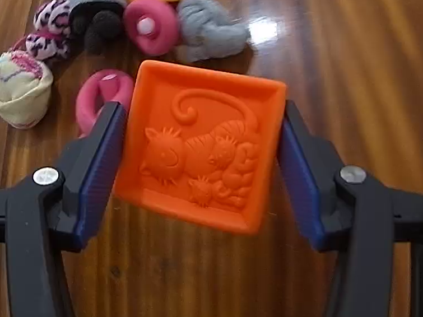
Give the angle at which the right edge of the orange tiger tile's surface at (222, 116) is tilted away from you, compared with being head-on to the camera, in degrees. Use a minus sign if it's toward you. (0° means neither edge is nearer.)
-8
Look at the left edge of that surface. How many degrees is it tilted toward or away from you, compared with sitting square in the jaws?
away from me by 13 deg
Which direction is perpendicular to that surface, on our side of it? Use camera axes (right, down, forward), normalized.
(-0.18, 0.05, -0.98)
